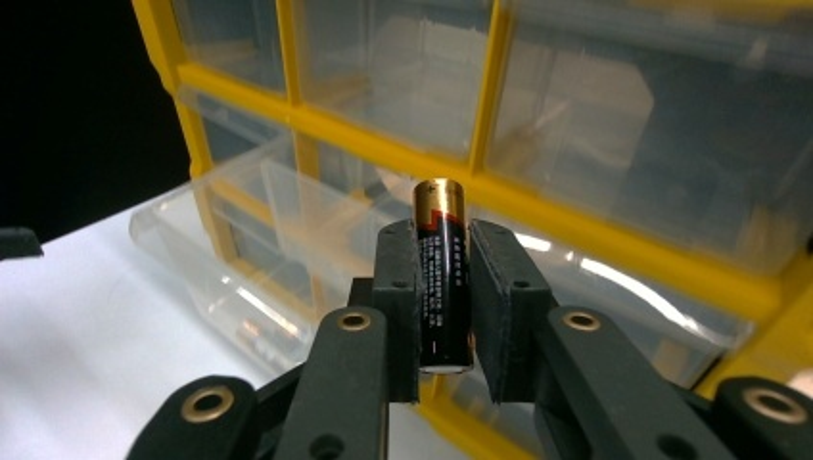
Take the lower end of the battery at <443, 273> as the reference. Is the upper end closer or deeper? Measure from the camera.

Deeper.

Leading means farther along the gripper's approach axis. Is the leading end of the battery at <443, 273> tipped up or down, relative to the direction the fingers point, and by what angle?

41 degrees up.

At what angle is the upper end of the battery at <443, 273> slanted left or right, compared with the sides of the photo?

4 degrees left.

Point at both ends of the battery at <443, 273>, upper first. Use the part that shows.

<437, 178> and <450, 372>

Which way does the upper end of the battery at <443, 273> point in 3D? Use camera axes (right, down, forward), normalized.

[-0.02, -0.86, 0.51]

